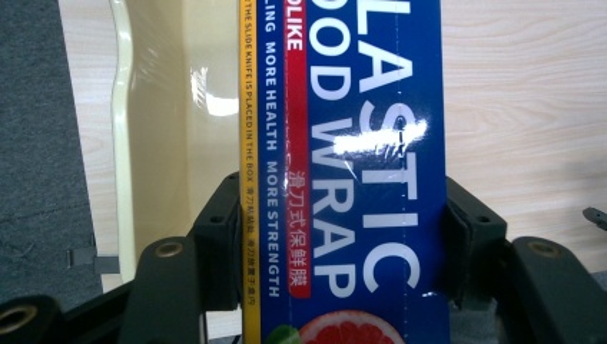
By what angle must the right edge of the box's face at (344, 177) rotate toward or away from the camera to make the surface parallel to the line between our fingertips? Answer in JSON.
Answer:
{"turn": "toward", "degrees": 5}
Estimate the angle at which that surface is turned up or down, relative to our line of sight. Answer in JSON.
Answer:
{"direction": "up", "degrees": 3}
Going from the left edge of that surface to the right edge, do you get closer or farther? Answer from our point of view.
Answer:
farther
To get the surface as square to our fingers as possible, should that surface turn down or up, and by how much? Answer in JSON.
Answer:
{"turn": "down", "degrees": 21}
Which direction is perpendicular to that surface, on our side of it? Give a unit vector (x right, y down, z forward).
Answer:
(0.08, -0.06, -0.99)
